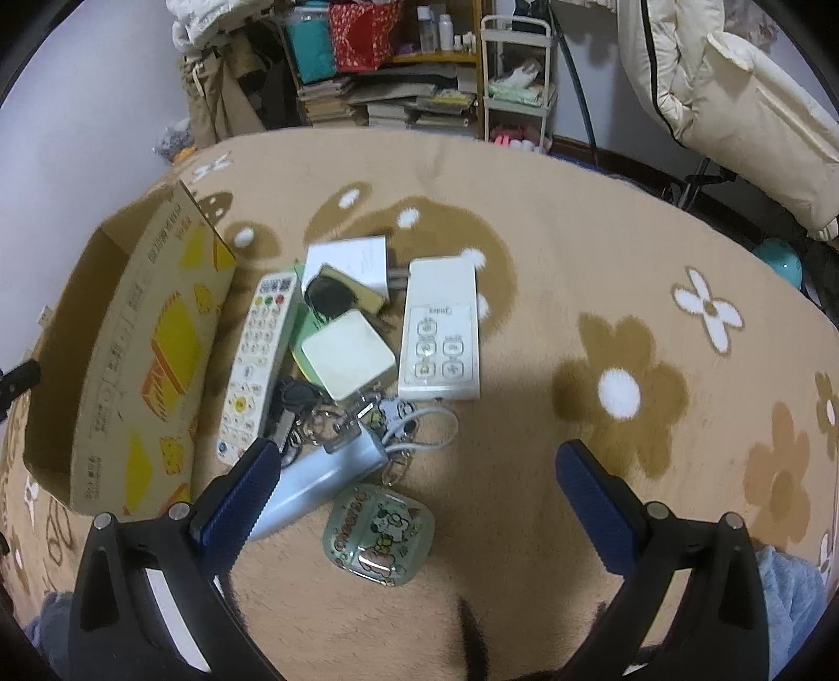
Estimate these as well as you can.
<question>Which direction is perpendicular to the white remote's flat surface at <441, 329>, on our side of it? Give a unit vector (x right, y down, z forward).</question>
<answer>x=-0.16, y=-0.49, z=-0.86</answer>
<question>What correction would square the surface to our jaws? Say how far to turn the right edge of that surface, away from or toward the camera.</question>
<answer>Turn it 9° away from the camera</answer>
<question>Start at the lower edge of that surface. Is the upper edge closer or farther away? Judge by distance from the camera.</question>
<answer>Farther away</answer>
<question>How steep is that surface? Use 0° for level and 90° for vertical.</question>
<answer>4°</answer>
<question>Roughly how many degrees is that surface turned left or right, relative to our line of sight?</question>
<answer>7° left</answer>
